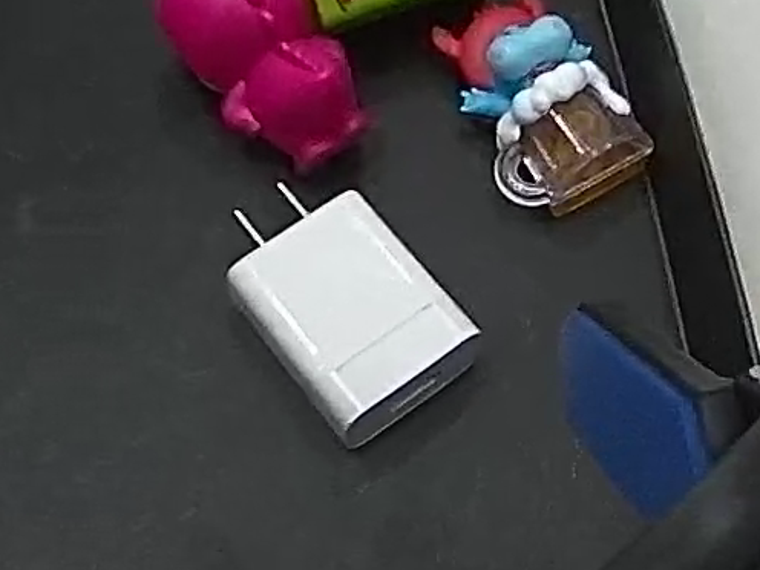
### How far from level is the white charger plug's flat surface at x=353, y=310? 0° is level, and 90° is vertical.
2 degrees

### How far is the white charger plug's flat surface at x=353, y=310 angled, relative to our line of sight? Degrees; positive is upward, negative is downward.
23

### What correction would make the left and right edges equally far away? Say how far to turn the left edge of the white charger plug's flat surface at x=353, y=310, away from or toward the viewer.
turn it 5 degrees toward the viewer

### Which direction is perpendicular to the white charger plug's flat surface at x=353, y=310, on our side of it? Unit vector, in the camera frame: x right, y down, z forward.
x=-0.06, y=-0.41, z=-0.91

